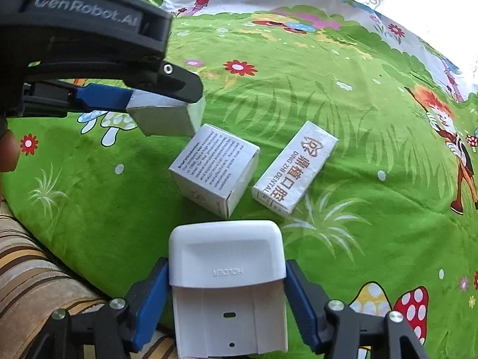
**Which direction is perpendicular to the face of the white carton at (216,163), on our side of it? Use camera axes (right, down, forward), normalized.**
[0.01, -0.45, -0.89]

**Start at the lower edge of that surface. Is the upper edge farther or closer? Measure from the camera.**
Farther

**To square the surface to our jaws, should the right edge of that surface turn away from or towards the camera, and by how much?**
Turn it 2 deg away from the camera

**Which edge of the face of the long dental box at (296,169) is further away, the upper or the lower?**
Upper

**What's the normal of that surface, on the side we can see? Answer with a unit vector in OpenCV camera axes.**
[-0.03, -0.46, -0.89]

